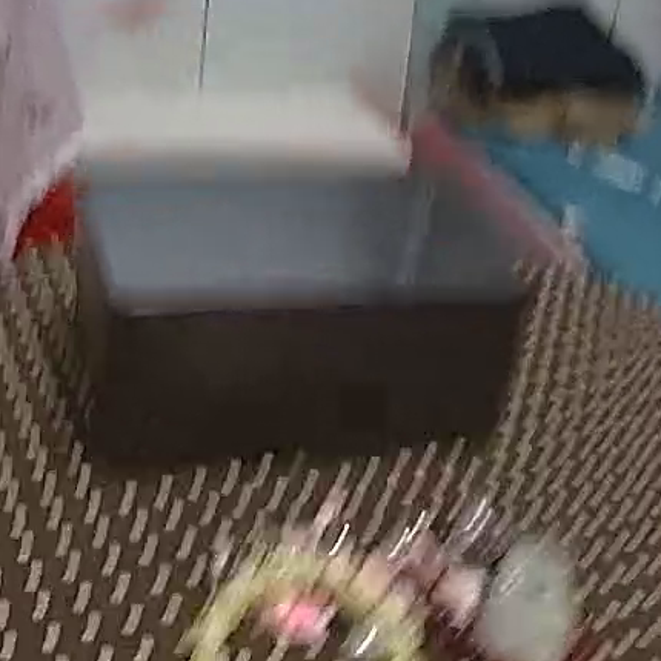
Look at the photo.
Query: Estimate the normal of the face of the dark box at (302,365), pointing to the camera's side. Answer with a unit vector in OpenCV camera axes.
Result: [0.30, 0.54, -0.79]
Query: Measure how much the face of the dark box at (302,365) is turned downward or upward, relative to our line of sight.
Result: 36 degrees down
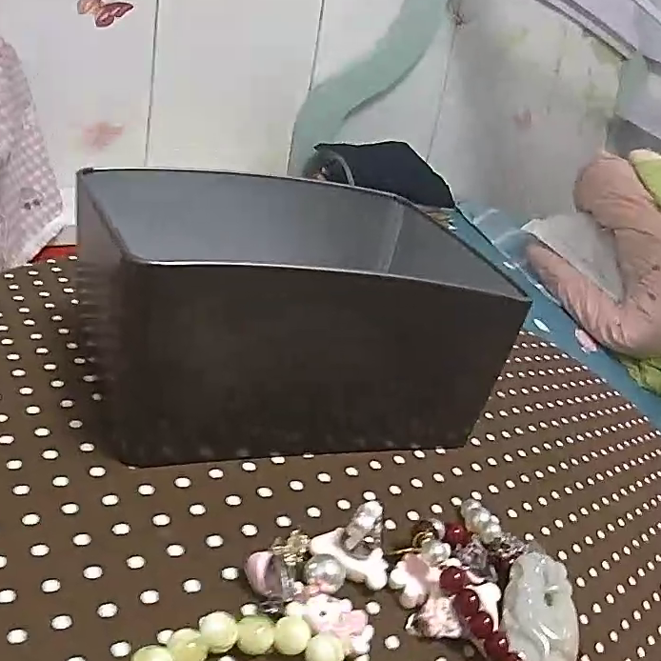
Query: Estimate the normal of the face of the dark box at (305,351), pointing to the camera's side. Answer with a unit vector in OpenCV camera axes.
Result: [0.42, 0.53, -0.74]
